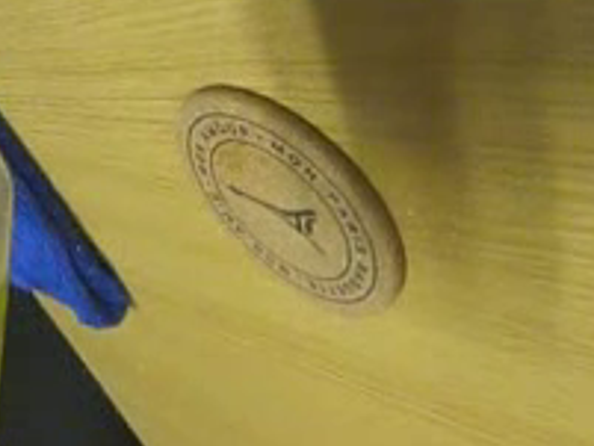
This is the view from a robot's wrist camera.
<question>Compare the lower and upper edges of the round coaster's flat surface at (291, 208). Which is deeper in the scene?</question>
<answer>lower</answer>
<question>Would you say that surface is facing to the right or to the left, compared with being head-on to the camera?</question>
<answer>left</answer>
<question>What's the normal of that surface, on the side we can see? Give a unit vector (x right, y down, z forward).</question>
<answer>[-0.64, 0.62, -0.46]</answer>
